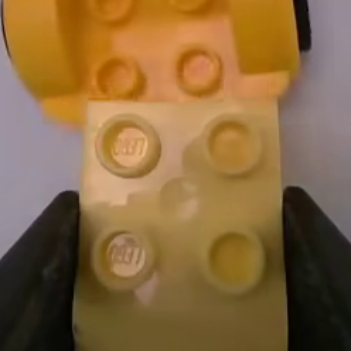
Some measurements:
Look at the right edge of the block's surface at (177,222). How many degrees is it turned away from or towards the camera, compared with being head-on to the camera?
towards the camera by 5°

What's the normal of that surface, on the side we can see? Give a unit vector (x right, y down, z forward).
(-0.10, -0.07, -0.99)

